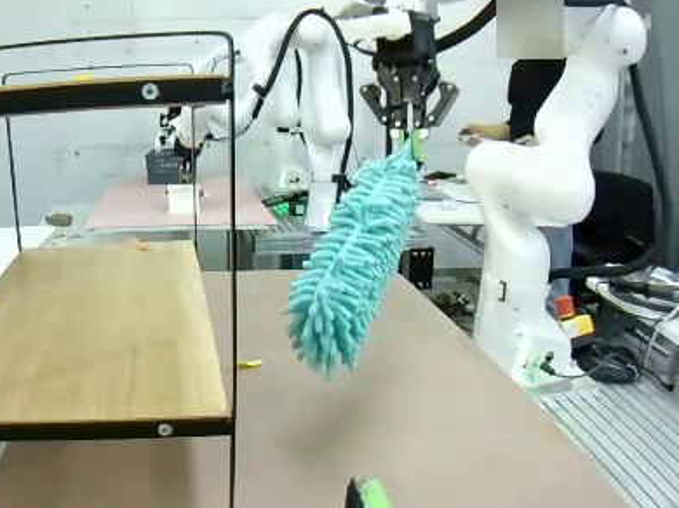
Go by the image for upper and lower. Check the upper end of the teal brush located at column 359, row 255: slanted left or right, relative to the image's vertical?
Right.
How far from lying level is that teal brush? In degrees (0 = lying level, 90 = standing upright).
30°.
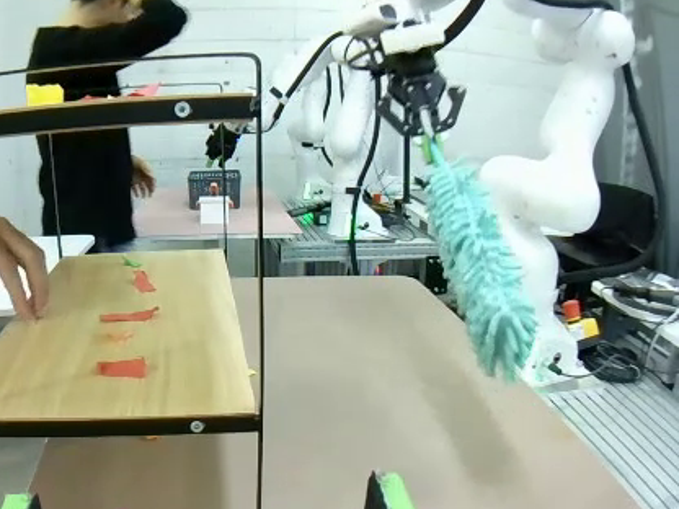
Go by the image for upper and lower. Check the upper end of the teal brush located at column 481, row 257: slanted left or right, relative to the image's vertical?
Left.
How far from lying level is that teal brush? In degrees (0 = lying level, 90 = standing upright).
30°.
